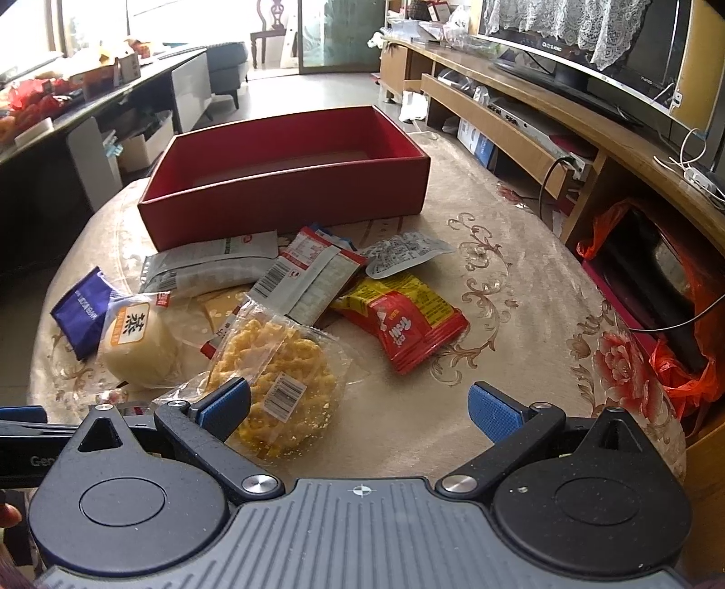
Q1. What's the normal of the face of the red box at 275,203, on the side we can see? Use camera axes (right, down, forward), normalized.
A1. x=0.26, y=0.71, z=-0.65

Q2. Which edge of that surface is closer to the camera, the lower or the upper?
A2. The upper edge.

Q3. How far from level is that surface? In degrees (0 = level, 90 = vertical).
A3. 87°.

